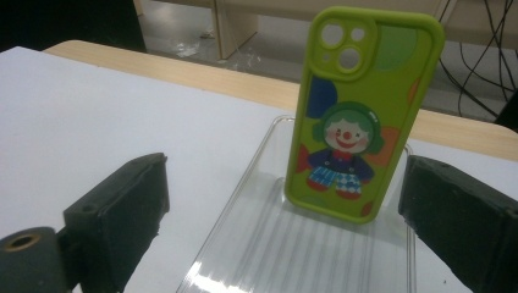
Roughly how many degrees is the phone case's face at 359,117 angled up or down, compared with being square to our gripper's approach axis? down by 10°
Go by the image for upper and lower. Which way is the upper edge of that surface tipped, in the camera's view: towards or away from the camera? towards
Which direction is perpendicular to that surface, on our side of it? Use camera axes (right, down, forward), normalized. x=-0.34, y=0.43, z=-0.83
